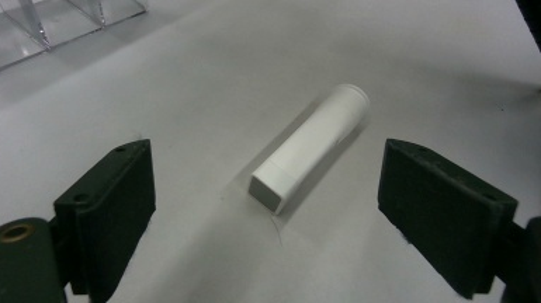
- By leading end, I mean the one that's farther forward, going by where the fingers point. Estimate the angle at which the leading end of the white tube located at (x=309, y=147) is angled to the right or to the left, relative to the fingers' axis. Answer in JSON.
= {"direction": "right", "degrees": 44}
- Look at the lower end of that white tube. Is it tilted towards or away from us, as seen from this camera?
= Towards
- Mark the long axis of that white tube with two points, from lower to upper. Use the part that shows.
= (x=258, y=201) and (x=362, y=91)
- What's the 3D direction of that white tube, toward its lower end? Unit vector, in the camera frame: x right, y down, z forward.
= (-0.60, 0.58, -0.55)
